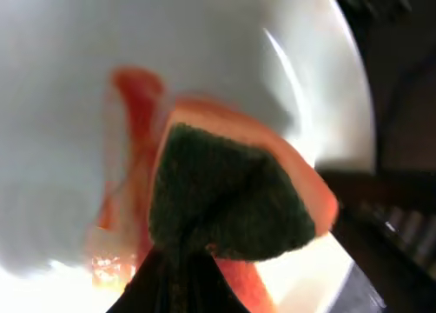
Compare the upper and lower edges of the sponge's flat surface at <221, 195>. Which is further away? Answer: lower
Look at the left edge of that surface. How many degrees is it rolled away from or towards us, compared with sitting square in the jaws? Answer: towards by 4°
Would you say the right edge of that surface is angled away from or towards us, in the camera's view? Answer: away
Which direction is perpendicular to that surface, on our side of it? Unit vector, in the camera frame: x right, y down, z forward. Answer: [0.20, 0.19, -0.96]
